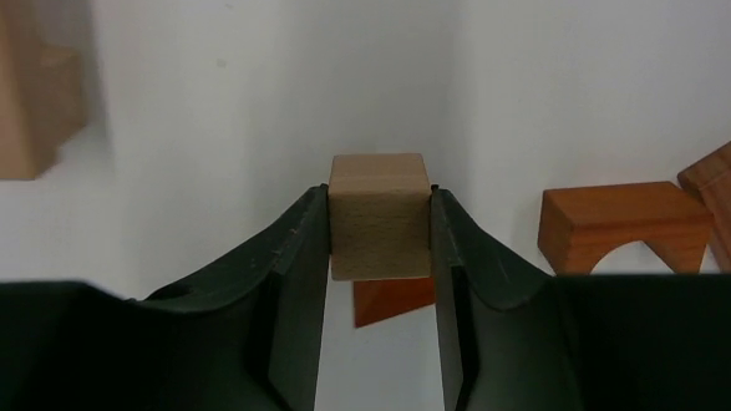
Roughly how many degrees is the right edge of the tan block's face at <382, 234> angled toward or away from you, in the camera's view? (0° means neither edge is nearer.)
away by 2°
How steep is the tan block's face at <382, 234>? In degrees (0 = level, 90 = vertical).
3°
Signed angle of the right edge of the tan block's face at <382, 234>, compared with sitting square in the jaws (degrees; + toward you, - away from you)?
-3
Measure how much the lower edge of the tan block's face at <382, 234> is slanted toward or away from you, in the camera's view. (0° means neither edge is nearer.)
away by 33°
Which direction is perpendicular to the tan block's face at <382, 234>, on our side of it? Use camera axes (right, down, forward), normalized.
[-0.01, 0.50, -0.87]
